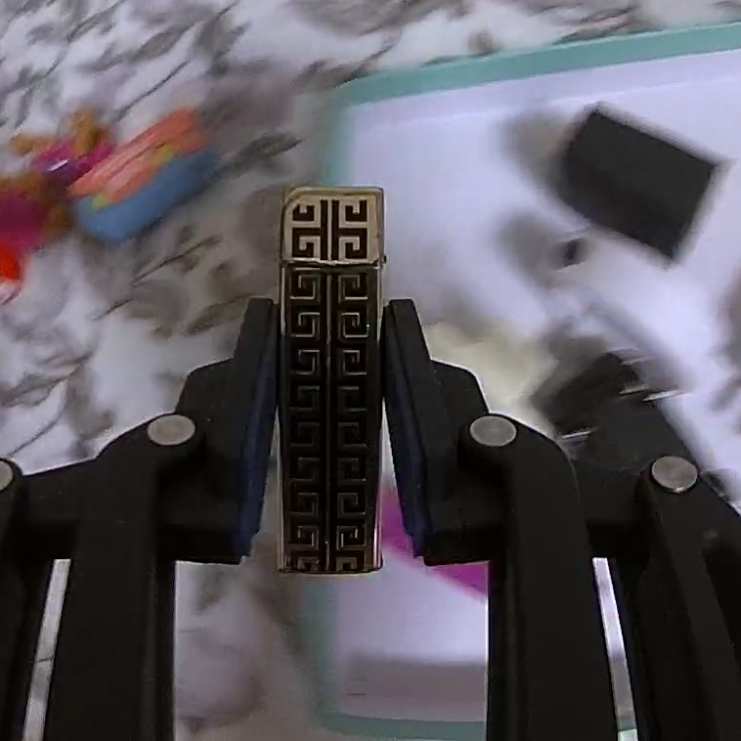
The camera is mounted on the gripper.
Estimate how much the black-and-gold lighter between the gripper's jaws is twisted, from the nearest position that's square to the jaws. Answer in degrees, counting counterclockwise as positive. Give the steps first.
Ends: upper (334, 186); lower (329, 575)
Axis, lower to upper (right, down, forward): [0.01, -1.00, -0.10]
Fingers: [-0.07, -0.57, 0.82]
Result: -1

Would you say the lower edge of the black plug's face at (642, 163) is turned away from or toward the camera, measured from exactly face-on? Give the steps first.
Normal (right, down, forward): [-0.32, -0.20, -0.93]
Result: Toward the camera

